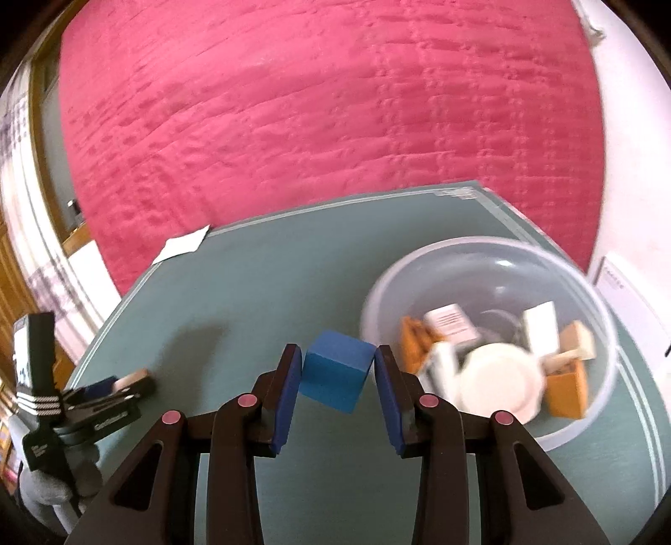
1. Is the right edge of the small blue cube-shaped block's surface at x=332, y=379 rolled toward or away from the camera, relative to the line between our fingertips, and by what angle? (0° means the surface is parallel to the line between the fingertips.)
toward by 19°
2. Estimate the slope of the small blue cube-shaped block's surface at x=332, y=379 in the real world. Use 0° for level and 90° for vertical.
58°
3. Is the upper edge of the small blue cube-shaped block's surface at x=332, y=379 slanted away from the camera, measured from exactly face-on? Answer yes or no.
no
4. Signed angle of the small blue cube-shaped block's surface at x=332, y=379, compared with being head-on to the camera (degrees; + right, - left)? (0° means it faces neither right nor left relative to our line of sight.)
-22
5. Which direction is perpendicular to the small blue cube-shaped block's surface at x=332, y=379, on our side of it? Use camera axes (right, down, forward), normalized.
(-0.32, 0.07, -0.94)
